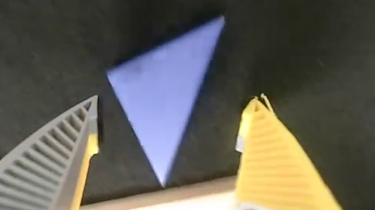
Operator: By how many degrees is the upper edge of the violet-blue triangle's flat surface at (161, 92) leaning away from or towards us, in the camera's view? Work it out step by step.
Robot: Normal (right, down, forward): x=-0.01, y=0.46, z=-0.89
Result: Towards by 25°.
